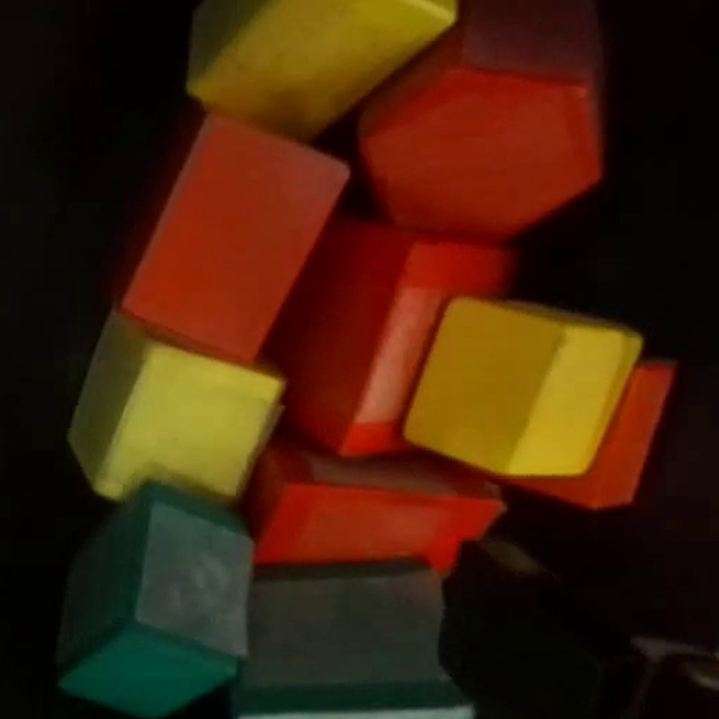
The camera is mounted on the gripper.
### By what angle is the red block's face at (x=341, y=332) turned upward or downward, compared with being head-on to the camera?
8° upward

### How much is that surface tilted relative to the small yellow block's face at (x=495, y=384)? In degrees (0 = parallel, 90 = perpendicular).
16°

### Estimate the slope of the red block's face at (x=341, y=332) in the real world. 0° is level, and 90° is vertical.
63°

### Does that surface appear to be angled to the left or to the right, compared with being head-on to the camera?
to the left

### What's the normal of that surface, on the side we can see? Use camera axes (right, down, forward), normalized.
x=-0.68, y=-0.09, z=-0.73

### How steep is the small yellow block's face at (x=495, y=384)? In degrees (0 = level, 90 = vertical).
48°

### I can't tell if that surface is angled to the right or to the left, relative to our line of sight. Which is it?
to the left

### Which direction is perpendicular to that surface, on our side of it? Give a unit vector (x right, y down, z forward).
x=-0.48, y=0.03, z=-0.88

